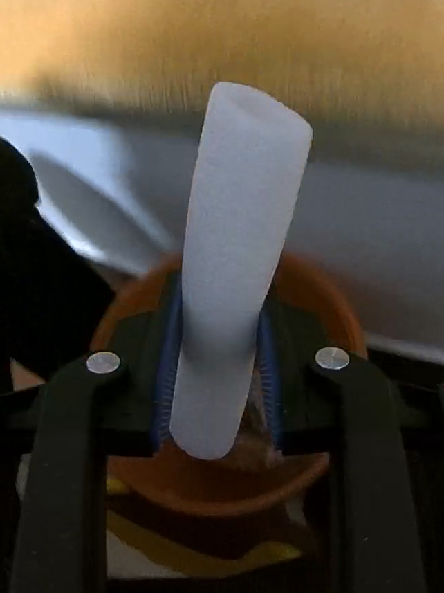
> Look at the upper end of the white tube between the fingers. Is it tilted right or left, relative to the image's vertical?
Right
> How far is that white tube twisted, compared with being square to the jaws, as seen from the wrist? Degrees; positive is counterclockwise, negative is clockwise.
-7
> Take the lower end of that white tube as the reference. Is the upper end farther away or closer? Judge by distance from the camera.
Closer
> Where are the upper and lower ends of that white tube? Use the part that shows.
[260, 87] and [198, 458]
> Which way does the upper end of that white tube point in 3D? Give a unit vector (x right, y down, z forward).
[0.13, -0.83, -0.54]
